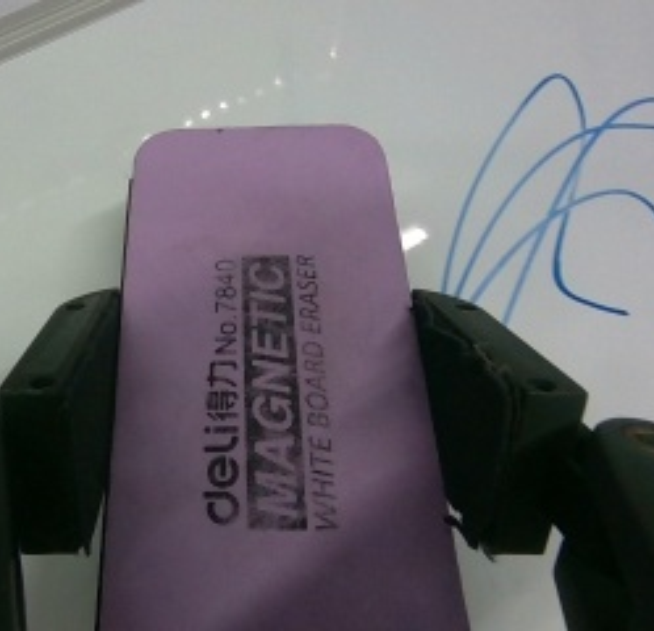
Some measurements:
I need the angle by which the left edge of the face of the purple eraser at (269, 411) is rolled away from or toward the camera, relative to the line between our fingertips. away by 1 degree
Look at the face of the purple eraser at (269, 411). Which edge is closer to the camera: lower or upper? lower
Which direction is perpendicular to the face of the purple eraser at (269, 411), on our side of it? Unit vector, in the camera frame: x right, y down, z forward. (0.16, -0.40, -0.90)
